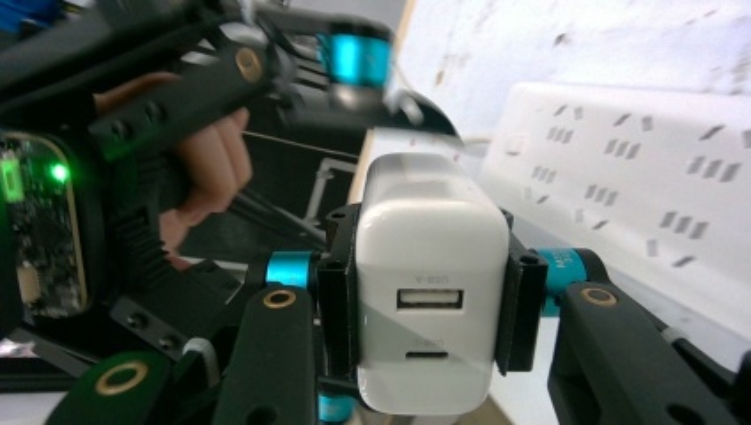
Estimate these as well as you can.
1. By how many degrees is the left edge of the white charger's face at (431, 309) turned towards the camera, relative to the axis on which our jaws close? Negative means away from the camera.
0
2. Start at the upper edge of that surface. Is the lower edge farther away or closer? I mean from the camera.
Farther away
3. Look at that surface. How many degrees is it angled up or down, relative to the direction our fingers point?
2° up
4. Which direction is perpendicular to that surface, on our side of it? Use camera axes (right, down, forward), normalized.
(0.00, 0.28, -0.96)
